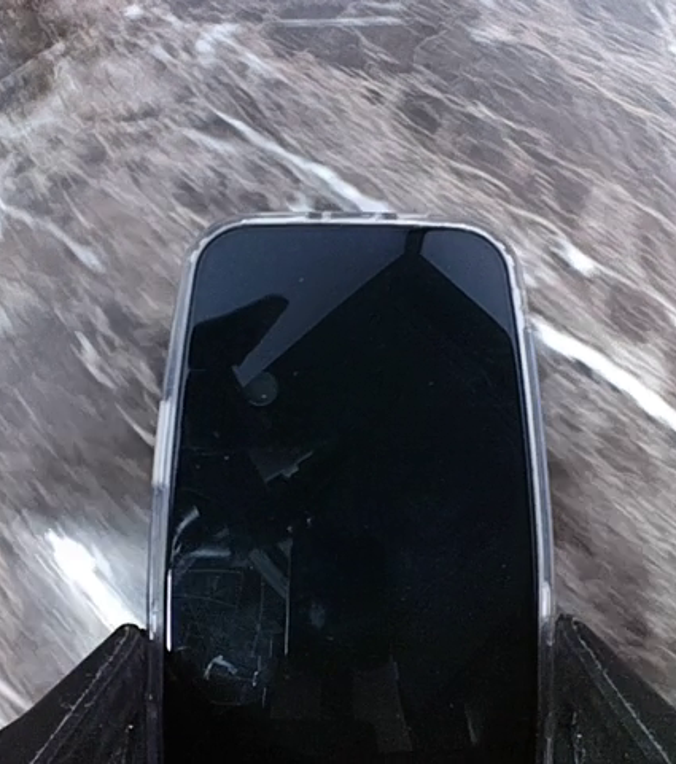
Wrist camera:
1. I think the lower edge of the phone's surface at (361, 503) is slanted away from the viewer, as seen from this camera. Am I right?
no
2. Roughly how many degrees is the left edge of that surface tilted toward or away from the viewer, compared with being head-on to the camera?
toward by 3°
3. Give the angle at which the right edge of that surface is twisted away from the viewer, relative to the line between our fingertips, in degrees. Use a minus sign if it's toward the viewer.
2
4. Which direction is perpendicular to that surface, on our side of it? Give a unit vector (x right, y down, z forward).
(0.00, -0.36, -0.93)
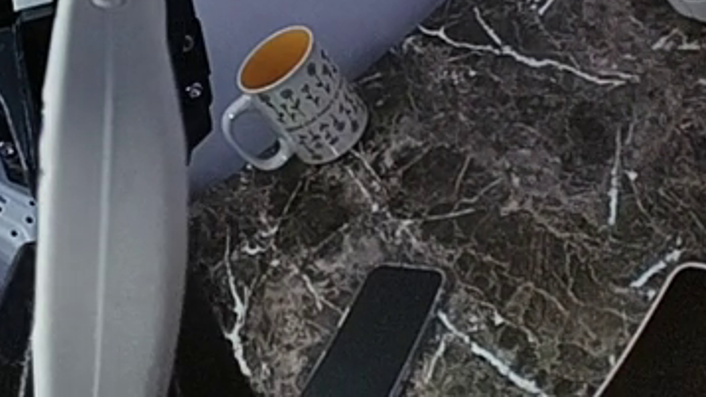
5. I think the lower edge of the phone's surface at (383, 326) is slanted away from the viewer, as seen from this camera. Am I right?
no
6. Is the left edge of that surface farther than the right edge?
yes
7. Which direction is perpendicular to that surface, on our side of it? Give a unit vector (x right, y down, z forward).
(-0.46, -0.59, -0.66)
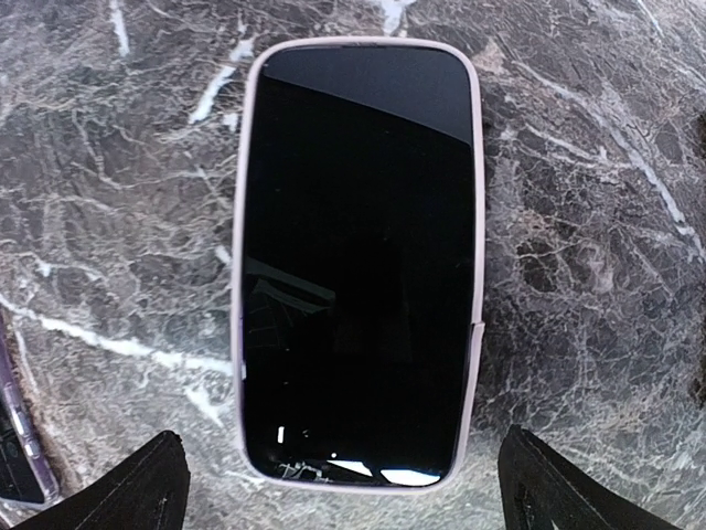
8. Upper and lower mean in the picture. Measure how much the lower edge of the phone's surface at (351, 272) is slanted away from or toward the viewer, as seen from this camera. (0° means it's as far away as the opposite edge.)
away by 2°
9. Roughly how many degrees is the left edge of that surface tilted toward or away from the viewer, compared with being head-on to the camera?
away by 3°
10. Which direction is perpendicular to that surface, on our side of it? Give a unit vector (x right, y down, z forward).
(-0.06, 0.02, -1.00)
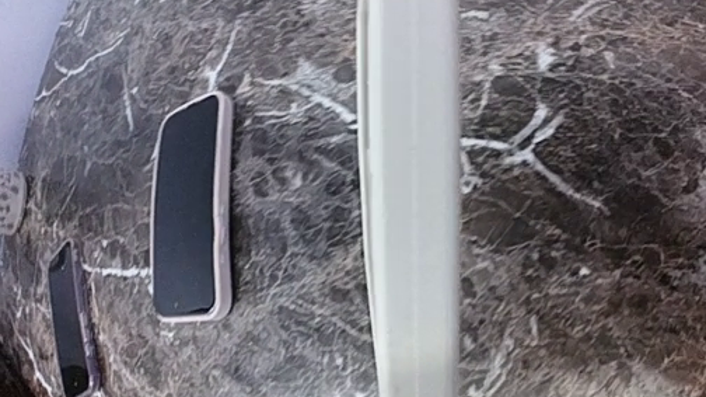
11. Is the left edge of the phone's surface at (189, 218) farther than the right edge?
yes
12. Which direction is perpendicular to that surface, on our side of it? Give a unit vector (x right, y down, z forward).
(-0.55, -0.20, -0.81)
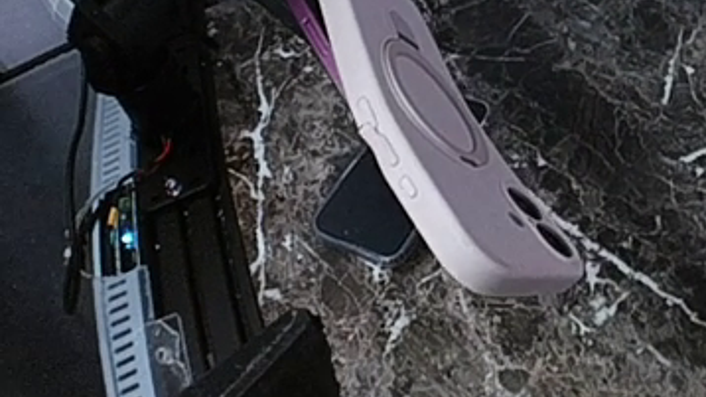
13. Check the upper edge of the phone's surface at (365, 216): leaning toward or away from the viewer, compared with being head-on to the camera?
away
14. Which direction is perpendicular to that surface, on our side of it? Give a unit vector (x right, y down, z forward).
(-0.30, -0.59, -0.75)
